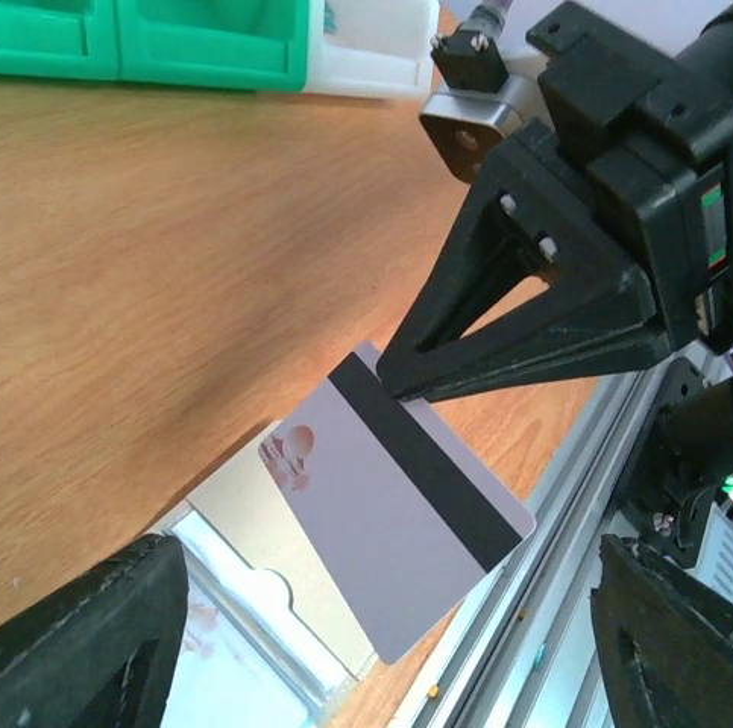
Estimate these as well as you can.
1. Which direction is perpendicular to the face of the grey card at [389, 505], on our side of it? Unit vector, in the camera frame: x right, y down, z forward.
[-0.53, -0.32, -0.79]
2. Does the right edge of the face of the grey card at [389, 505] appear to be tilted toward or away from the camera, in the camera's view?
Toward the camera
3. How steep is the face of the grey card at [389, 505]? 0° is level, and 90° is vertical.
61°
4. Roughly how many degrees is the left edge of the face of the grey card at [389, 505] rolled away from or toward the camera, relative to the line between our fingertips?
30° away from the camera
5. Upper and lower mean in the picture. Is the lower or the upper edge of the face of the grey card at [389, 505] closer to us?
The lower edge
